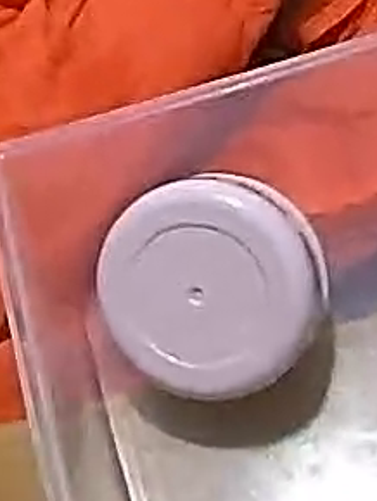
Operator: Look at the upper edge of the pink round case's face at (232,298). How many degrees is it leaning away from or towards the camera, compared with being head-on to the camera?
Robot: Towards the camera by 11°.
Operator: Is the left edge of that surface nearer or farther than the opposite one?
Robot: Farther.
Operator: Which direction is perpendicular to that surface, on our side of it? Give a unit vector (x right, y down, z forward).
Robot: [-0.29, 0.13, -0.95]
